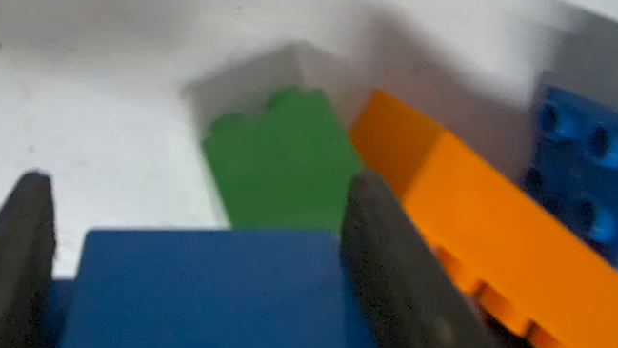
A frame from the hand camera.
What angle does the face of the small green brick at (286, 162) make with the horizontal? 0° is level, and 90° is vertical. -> 51°
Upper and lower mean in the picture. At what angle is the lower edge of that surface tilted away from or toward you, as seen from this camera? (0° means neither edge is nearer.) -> 26° toward
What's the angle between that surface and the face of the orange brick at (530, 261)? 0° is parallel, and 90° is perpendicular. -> 51°
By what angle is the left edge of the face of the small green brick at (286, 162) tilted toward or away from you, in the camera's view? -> 3° away
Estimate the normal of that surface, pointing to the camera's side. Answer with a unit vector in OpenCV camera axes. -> (-0.02, -0.42, -0.91)
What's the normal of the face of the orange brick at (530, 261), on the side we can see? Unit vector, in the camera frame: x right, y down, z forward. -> (0.35, 0.35, -0.87)
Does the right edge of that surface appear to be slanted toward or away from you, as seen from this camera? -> away
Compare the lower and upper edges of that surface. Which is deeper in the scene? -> lower
